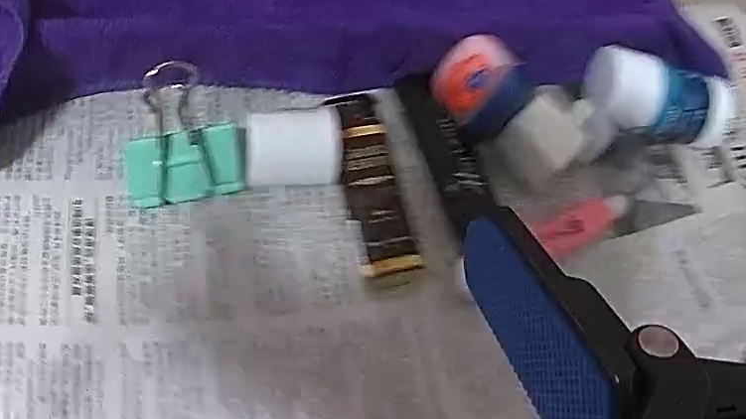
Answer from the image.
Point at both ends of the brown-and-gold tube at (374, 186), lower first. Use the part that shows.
(396, 276) and (351, 95)
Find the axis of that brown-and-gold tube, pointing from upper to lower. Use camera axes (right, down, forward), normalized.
(0.23, 0.91, -0.34)
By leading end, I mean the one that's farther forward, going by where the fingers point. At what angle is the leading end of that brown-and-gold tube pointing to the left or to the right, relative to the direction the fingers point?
To the left by 7°.
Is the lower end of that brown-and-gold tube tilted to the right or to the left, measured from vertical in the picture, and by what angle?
To the right by 14°.
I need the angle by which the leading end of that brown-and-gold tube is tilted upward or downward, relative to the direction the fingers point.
Upward by 36°.
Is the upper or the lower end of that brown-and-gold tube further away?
The upper end.
